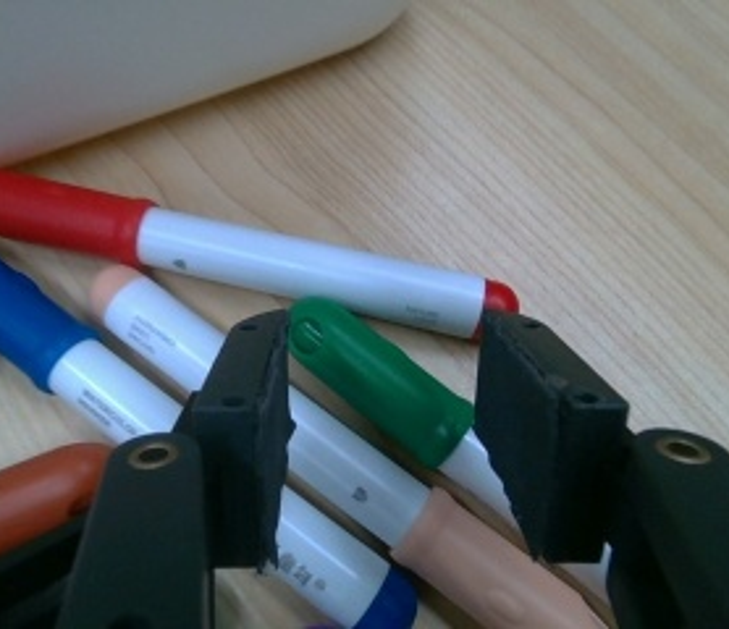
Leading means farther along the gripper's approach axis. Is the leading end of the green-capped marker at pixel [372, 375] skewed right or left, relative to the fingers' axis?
Left
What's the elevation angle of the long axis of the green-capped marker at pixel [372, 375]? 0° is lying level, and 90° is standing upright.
2°
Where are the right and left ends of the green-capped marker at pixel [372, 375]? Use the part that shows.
[453, 448] and [294, 305]
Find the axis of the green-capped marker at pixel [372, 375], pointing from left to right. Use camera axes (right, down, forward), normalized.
x=0.74, y=0.64, z=-0.20
